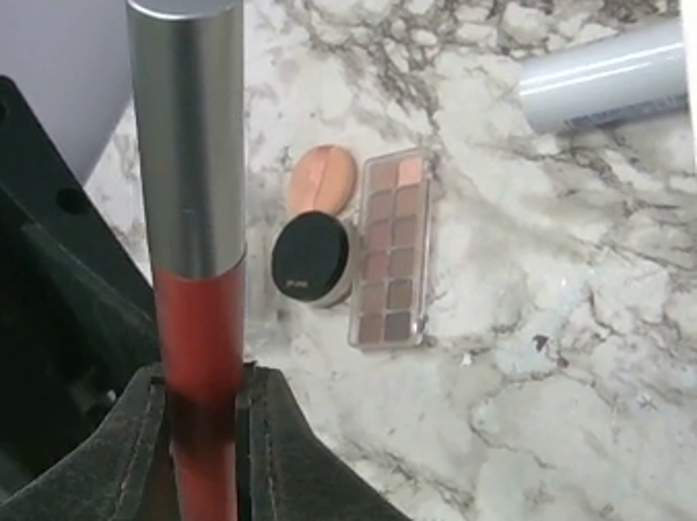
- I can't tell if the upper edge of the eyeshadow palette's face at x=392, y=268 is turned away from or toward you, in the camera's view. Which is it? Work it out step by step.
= Normal (right, down, forward): x=-0.63, y=-0.26, z=-0.73
Result: Away from me.
